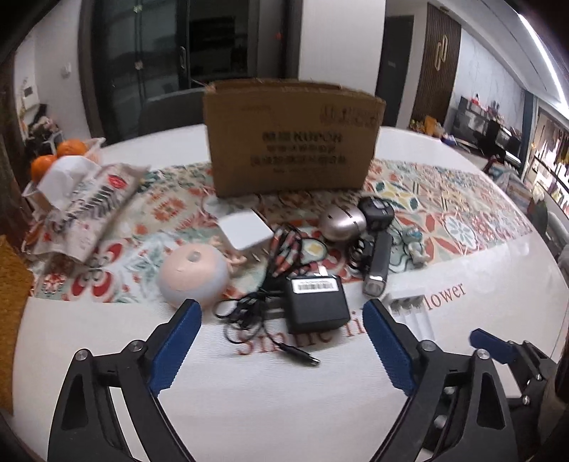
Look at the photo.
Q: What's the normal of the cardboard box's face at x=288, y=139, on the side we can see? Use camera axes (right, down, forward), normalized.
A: x=0.23, y=0.71, z=-0.67
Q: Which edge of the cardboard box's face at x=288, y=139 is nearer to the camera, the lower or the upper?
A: the upper edge
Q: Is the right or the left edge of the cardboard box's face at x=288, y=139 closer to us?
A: the left edge
